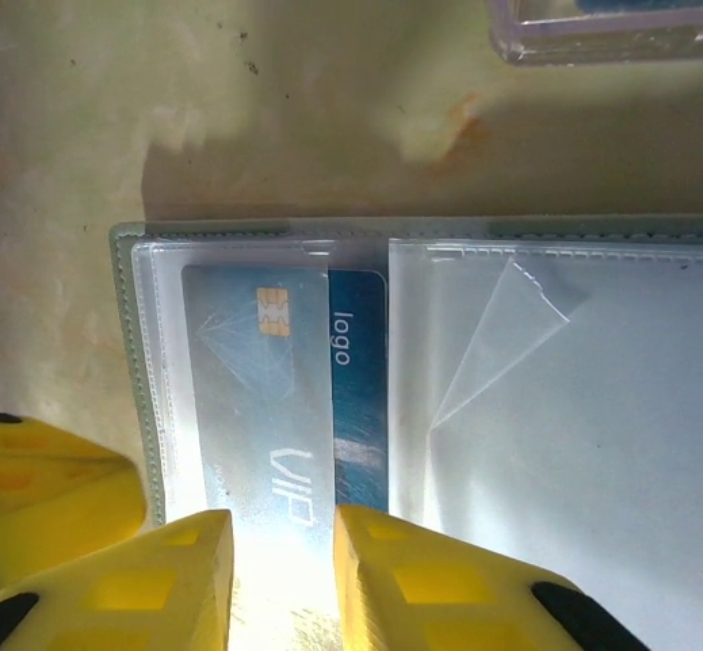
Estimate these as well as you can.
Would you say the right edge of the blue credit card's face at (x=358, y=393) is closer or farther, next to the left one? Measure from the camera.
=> closer
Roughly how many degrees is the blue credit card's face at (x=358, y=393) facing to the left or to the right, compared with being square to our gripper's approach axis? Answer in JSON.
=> {"direction": "left", "degrees": 36}
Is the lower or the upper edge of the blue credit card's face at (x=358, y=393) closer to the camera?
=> the upper edge
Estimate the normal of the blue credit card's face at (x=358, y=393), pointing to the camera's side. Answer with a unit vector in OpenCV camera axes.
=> (-0.46, 0.23, -0.86)
